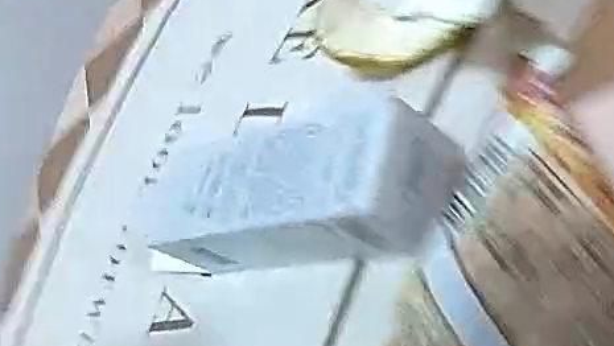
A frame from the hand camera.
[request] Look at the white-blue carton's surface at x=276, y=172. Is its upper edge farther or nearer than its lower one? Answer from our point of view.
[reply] farther
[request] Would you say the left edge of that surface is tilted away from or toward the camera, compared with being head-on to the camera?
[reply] away
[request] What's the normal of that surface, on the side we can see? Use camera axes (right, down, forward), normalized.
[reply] (-0.66, -0.42, -0.62)
